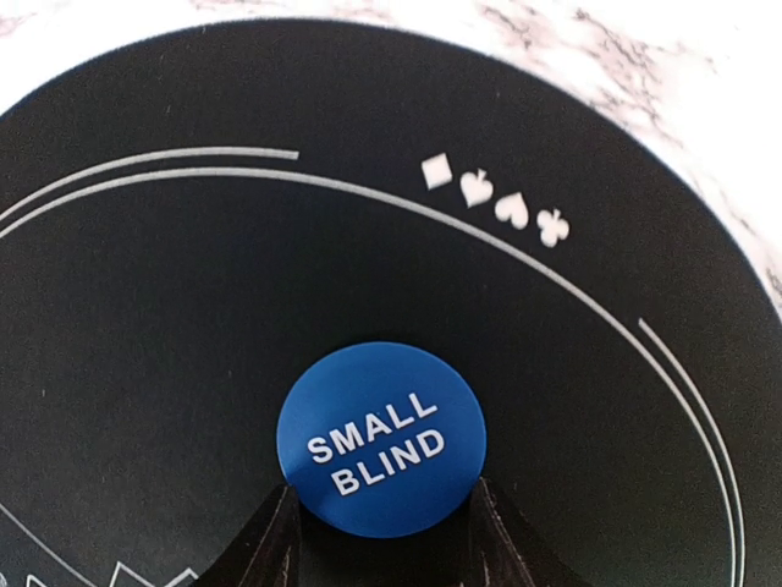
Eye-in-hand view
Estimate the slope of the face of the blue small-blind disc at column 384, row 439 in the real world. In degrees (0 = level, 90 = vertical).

0 degrees

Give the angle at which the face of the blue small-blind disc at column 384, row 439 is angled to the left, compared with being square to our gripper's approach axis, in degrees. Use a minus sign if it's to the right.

0

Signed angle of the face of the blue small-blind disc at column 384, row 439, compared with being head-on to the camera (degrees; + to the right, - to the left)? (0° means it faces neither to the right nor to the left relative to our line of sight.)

1

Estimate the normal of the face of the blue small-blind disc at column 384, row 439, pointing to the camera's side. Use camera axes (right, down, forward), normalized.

x=0.03, y=-0.10, z=-0.99

